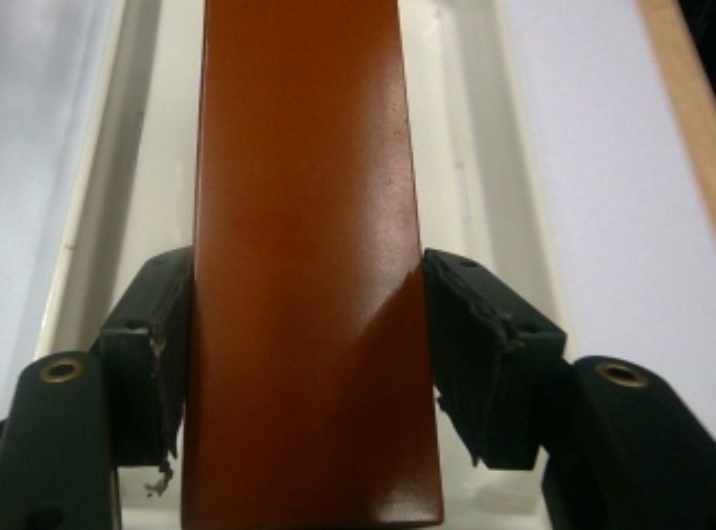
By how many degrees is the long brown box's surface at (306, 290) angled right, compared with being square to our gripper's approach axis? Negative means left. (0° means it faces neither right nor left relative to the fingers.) 1
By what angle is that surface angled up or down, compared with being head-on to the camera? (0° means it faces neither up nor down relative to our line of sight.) Up by 12°.
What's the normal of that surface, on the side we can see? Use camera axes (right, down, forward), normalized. (0.22, -0.27, -0.94)
